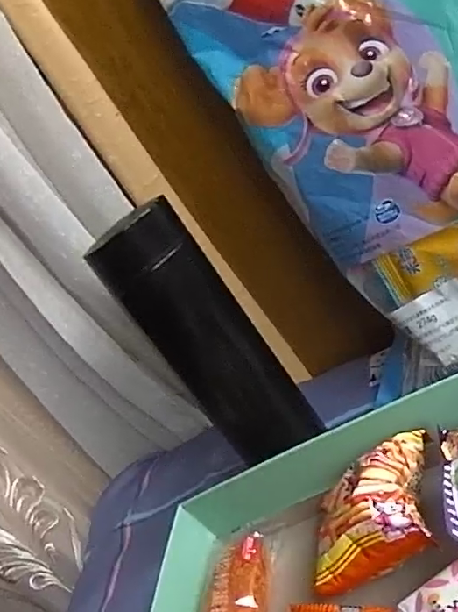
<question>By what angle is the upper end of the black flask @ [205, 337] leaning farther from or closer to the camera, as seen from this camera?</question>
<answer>closer to the camera by 18 deg</answer>
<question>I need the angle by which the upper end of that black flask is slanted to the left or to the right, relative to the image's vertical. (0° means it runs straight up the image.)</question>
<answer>to the left by 37 deg</answer>
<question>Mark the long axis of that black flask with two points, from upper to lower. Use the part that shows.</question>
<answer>[120, 220] and [294, 453]</answer>
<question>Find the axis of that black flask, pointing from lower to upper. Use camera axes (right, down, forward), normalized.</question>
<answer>[-0.56, -0.78, -0.28]</answer>
